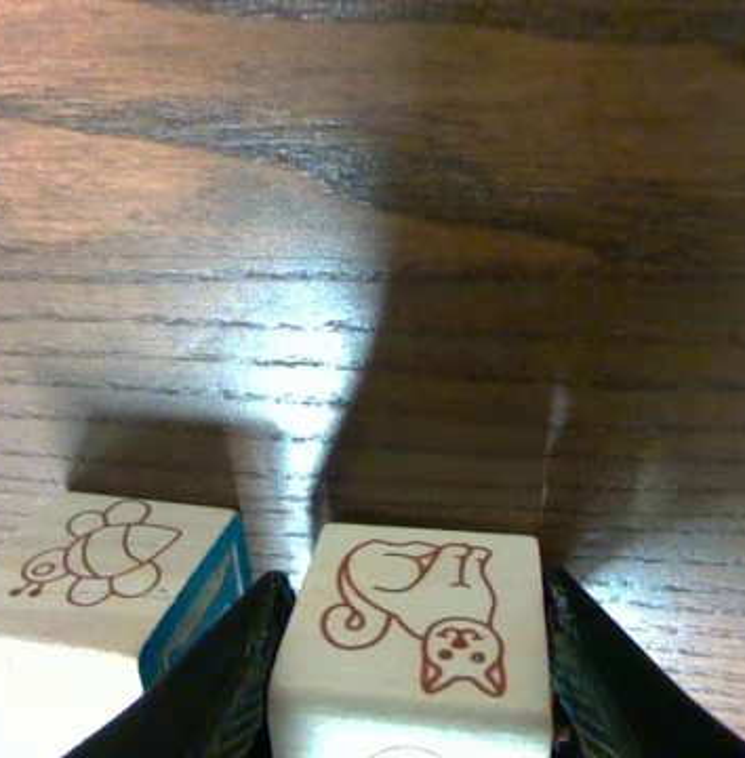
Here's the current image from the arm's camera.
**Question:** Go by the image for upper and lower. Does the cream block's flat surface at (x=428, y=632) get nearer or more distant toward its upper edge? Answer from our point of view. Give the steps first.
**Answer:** Normal (right, down, forward): [-0.02, -0.90, -0.43]
Result: More distant.

